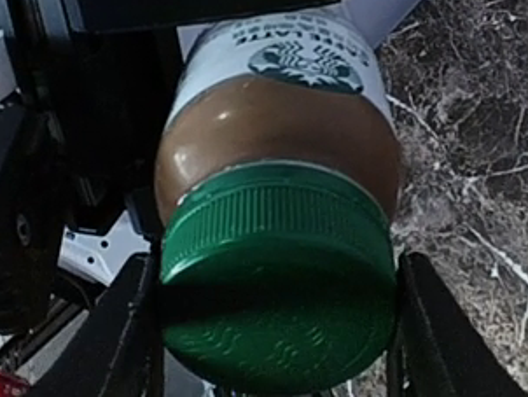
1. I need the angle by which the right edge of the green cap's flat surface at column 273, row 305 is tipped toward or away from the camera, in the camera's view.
toward the camera by 4°
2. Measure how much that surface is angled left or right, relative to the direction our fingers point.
left by 3°
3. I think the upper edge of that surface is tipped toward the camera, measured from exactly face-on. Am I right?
yep
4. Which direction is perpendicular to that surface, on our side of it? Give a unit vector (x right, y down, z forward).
x=-0.07, y=0.47, z=-0.88
